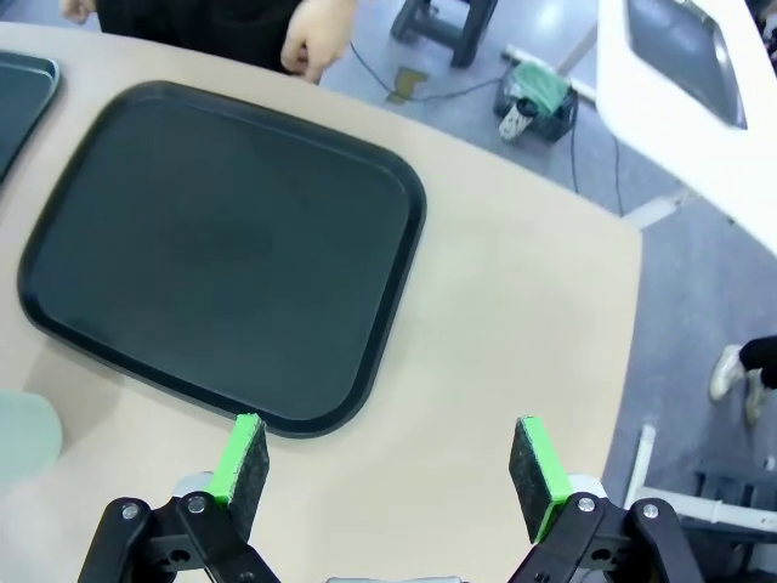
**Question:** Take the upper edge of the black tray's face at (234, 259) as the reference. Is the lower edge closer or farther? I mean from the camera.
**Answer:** Closer.

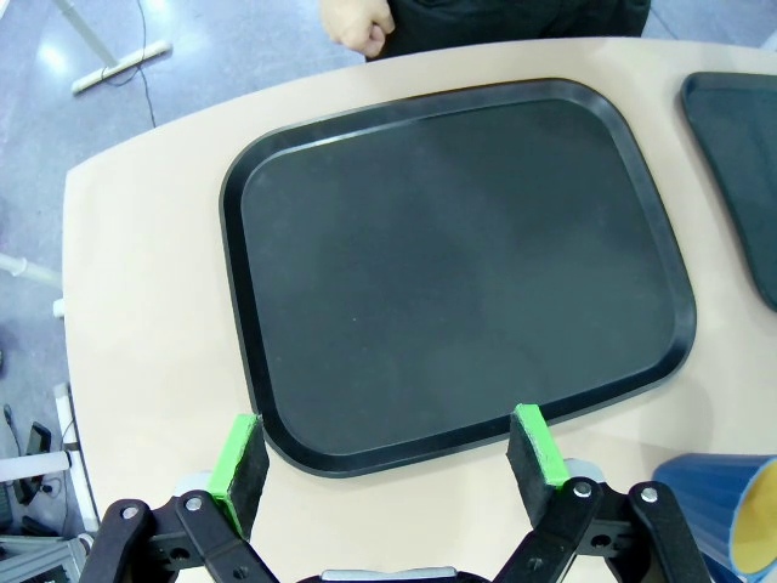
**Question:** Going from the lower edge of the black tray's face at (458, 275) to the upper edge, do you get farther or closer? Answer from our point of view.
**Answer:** Farther.

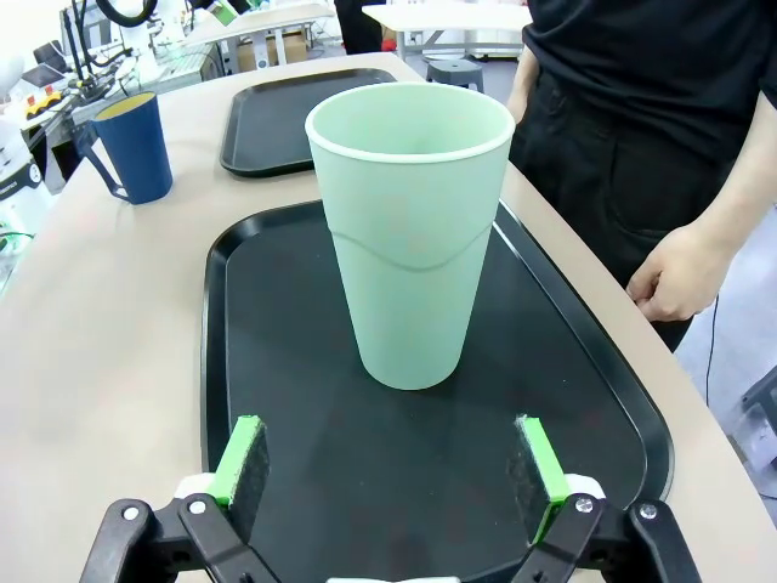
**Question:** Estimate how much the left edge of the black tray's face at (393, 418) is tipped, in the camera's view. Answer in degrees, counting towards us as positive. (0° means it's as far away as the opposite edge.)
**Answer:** -2

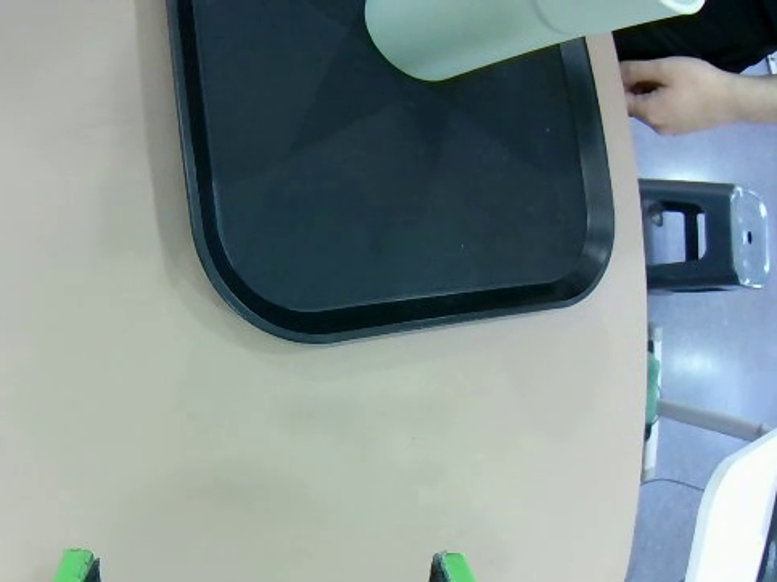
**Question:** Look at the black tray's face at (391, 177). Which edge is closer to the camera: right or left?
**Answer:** Left.

